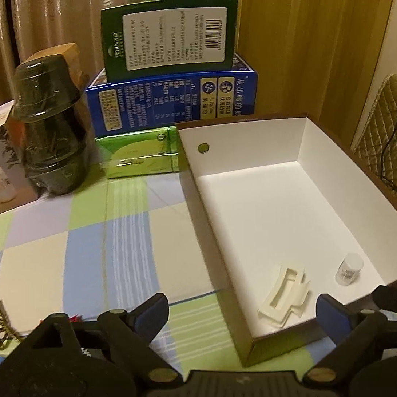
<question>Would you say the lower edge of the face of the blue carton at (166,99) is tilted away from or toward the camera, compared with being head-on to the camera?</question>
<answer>away from the camera</answer>
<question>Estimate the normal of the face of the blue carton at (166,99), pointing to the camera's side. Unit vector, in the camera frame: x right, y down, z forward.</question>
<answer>x=0.12, y=0.67, z=-0.73</answer>
